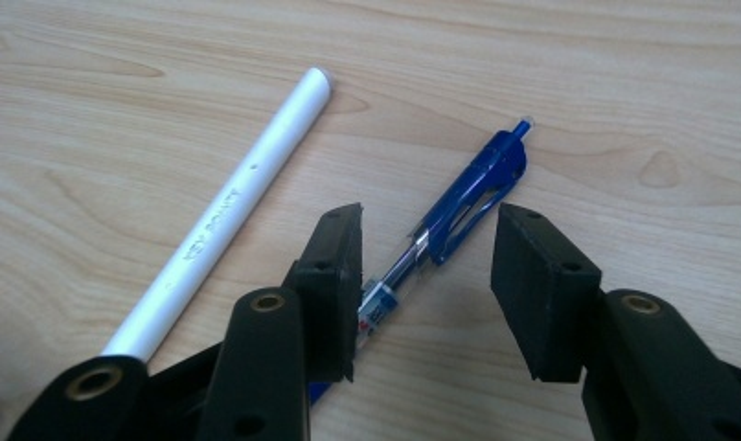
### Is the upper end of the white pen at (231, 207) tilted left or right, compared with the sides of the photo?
Right.

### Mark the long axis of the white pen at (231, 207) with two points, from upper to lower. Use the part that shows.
(325, 73) and (121, 362)

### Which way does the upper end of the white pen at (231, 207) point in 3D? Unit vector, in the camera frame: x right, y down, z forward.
(0.49, -0.84, 0.25)

